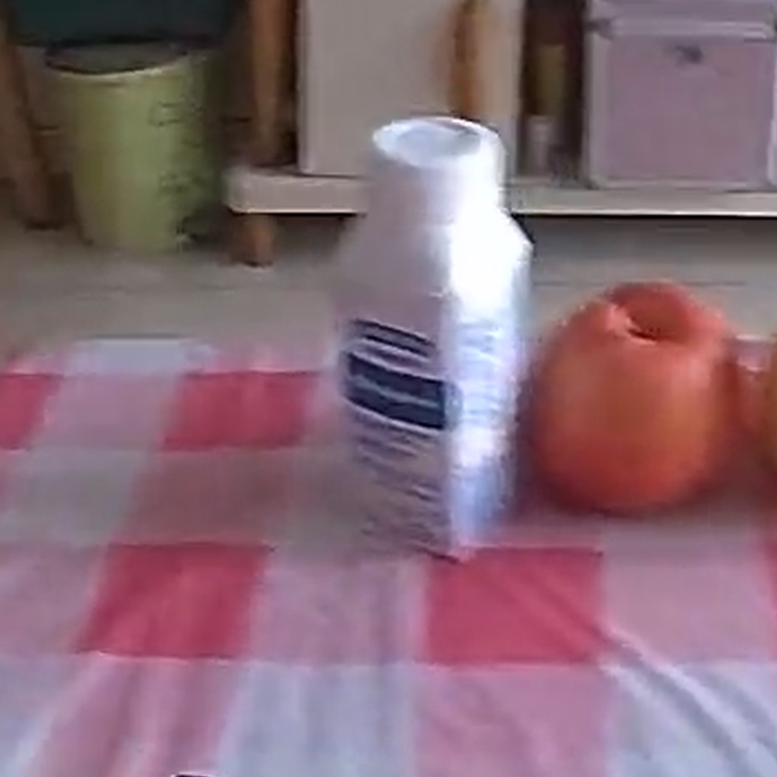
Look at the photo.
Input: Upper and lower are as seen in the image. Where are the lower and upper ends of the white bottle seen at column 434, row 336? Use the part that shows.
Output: column 433, row 556 and column 440, row 115
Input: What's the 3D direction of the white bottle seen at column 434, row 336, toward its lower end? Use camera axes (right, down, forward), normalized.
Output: [0.01, 0.89, 0.46]
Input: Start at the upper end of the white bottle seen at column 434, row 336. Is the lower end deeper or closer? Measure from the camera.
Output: deeper
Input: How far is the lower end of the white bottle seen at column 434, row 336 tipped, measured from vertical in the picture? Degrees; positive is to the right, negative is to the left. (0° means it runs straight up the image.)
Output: -1
